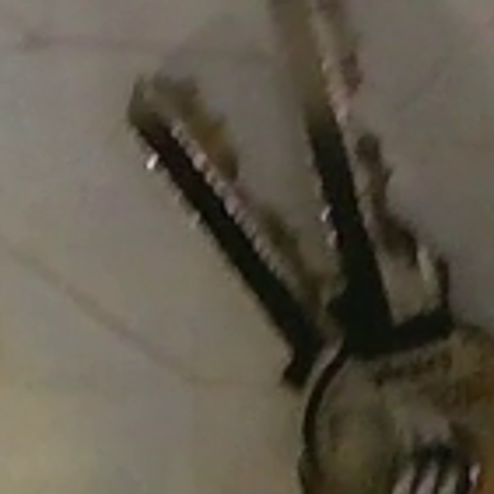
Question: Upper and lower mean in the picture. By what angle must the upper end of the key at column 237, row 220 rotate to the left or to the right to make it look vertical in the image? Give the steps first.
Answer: Ends: upper column 143, row 78; lower column 332, row 363
Result: Turn it 34 deg right

